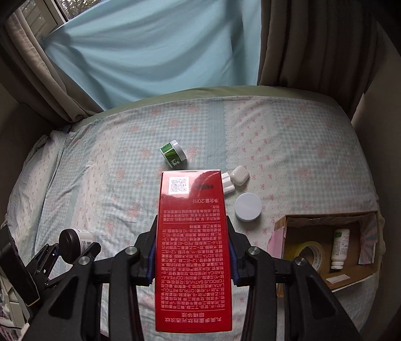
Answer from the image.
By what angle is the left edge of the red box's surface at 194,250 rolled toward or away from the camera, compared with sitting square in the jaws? Away by 4 degrees
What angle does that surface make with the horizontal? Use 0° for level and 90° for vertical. 14 degrees
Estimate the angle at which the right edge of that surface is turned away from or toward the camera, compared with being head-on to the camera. Toward by 2 degrees
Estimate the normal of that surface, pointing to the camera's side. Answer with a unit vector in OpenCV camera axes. [-0.01, -0.59, -0.81]
